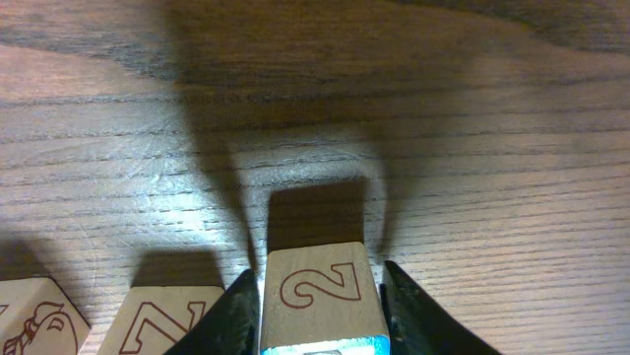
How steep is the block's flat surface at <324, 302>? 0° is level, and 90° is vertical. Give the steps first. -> Normal (right, down, forward): (-0.05, -0.81, -0.58)
Up: (0.08, 0.51, -0.85)
Result: 86 deg
